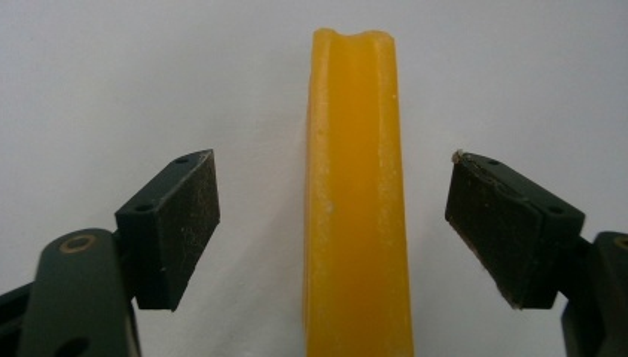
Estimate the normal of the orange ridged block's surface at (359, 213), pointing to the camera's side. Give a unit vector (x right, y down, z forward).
[0.04, -0.27, -0.96]
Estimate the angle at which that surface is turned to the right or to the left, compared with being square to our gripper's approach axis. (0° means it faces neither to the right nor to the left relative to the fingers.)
2° to the right.
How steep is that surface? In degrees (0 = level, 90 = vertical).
2°.
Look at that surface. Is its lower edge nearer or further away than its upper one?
Nearer.
